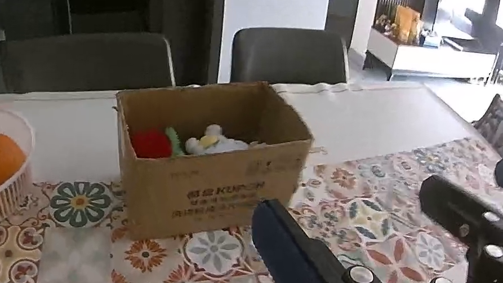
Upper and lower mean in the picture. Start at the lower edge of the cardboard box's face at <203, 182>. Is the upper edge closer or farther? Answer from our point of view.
closer
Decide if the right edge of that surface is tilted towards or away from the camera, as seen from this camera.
away from the camera
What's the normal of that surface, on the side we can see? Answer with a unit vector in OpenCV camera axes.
x=0.38, y=0.62, z=-0.69
